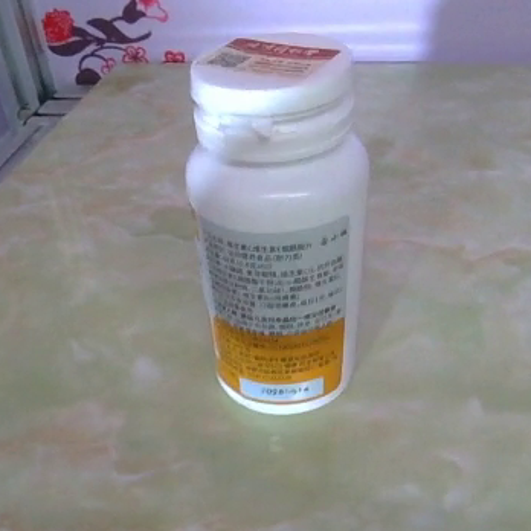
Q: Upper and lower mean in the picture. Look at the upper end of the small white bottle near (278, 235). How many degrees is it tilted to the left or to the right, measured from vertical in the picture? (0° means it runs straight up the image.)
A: left by 3 deg
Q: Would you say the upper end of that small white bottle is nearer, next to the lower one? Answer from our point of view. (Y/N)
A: Y
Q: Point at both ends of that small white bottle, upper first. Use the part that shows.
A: (266, 35) and (288, 414)
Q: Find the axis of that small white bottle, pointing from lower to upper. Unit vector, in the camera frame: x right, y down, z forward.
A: x=-0.07, y=-0.85, z=-0.53
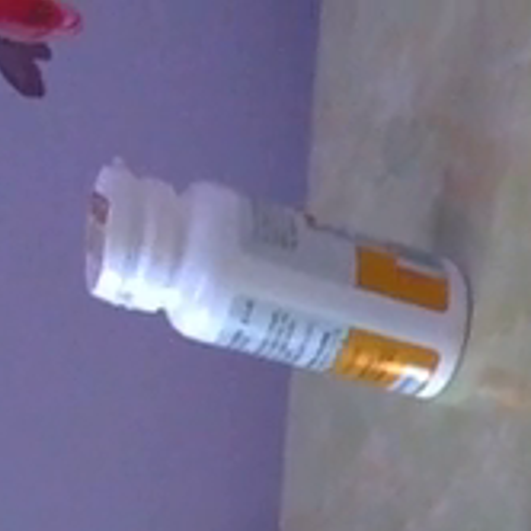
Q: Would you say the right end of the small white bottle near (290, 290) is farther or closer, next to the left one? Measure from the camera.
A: farther
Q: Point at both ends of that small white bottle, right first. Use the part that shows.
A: (464, 341) and (87, 230)
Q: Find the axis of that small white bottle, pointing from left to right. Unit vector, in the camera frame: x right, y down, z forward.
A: x=0.95, y=0.23, z=0.20
